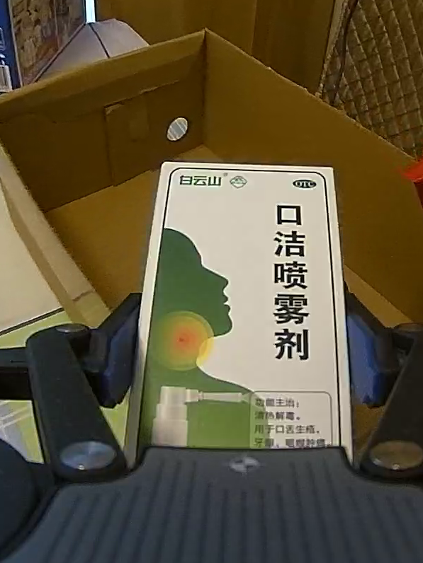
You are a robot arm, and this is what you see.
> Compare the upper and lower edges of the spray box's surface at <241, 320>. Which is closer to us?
Lower
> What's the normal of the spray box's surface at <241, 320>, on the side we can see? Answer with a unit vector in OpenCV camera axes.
[-0.02, -0.46, -0.89]
